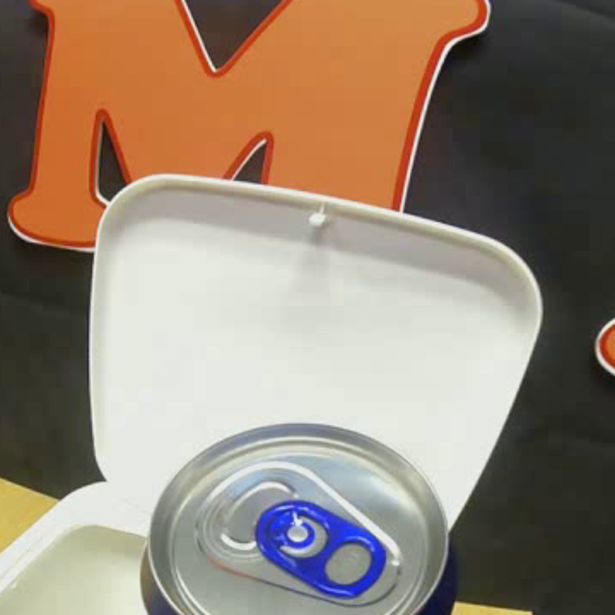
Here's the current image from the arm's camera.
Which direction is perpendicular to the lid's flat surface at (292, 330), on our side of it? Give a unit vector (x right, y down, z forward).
x=-0.18, y=0.25, z=-0.95
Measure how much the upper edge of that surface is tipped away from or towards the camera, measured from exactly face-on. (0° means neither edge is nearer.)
18° towards the camera.
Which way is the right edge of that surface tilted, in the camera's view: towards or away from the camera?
Towards the camera.
